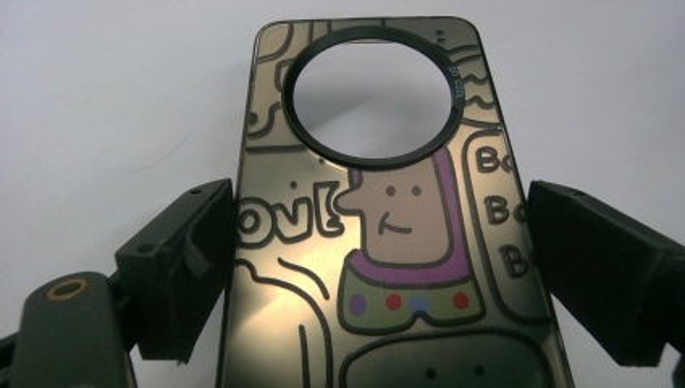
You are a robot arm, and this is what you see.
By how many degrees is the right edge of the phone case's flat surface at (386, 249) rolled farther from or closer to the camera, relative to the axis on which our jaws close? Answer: 1° closer to the camera
